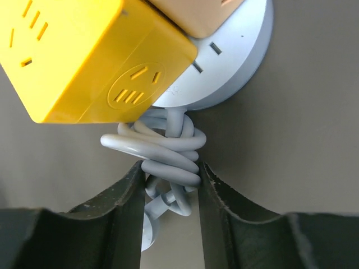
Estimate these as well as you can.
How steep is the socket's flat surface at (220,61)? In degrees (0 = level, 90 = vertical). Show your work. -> Normal (right, down, forward): (-0.43, 0.08, -0.90)
Up: (-0.45, 0.09, -0.89)
Result: 1°
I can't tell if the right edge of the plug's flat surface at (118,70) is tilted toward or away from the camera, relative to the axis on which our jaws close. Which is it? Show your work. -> Normal (right, down, forward): (0.57, 0.77, -0.29)
Line between the fingertips: (1.00, 0.01, 0.01)
Result: away
